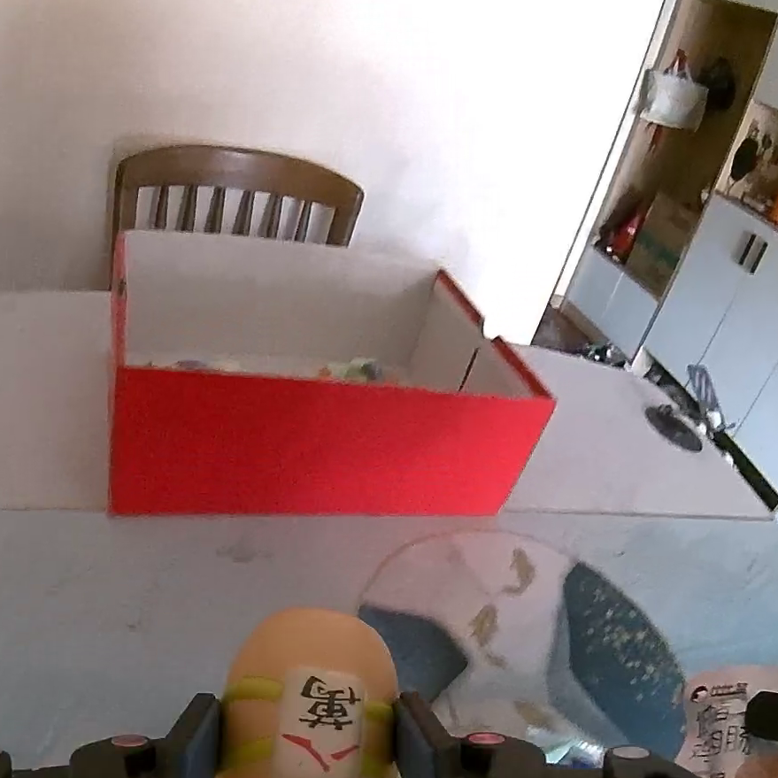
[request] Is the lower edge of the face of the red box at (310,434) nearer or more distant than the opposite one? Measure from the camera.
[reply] more distant
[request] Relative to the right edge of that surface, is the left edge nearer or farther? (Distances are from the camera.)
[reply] nearer
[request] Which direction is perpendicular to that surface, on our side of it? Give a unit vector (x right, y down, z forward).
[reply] (0.29, 0.60, -0.74)
